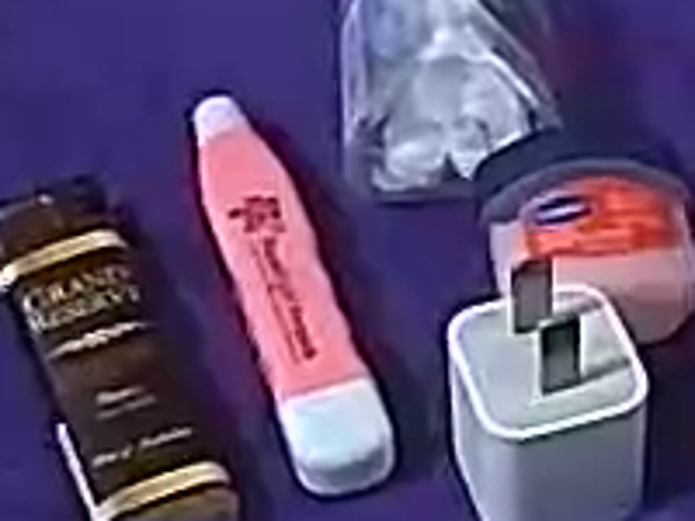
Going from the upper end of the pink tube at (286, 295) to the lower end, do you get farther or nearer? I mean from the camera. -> Nearer.
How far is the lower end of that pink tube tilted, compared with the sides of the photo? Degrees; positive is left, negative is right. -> -20
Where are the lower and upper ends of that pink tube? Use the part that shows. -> (361, 496) and (211, 94)
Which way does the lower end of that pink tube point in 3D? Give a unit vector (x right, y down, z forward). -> (0.28, 0.69, -0.67)
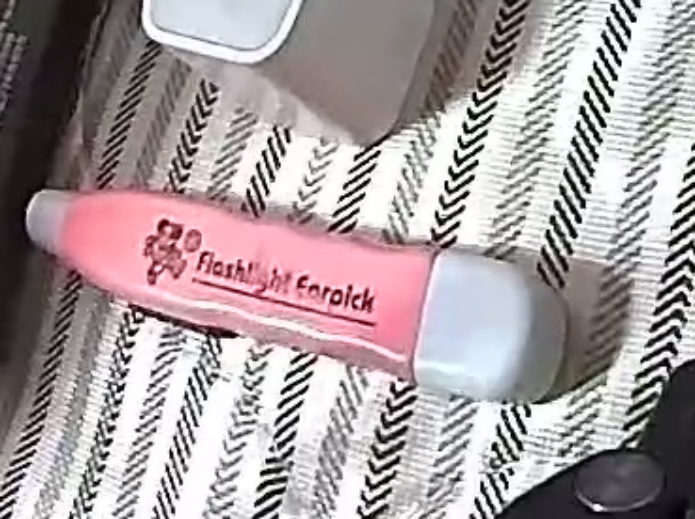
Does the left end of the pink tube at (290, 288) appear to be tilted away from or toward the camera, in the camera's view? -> Away.
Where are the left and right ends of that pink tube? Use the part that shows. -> (26, 208) and (563, 348)
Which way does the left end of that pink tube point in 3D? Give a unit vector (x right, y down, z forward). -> (-0.81, -0.15, 0.56)
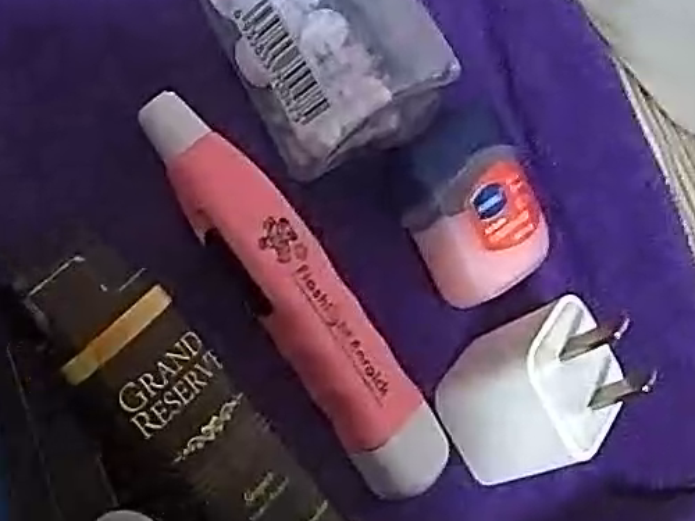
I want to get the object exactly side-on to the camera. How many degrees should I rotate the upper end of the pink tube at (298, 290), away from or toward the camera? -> Turn it 6 deg away from the camera.
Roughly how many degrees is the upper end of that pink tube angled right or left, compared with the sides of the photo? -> 34 deg left.
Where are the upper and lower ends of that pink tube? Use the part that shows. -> (159, 95) and (423, 491)
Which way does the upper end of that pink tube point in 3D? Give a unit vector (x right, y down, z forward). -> (-0.58, -0.81, -0.11)
